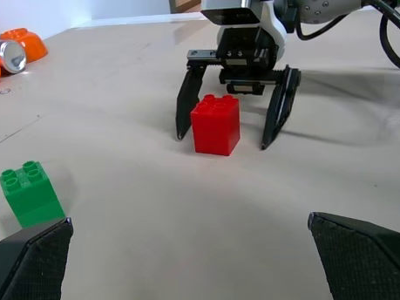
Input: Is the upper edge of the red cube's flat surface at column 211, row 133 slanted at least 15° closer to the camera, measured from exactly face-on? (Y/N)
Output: Y
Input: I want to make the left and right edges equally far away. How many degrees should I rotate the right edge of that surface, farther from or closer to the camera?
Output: Turn it 22° farther from the camera.
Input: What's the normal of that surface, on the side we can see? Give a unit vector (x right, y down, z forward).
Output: (-0.37, 0.47, -0.80)
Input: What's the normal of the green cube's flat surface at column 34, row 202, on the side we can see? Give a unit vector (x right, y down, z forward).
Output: (0.54, 0.28, -0.80)
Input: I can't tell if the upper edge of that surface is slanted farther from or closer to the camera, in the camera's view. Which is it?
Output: Closer.
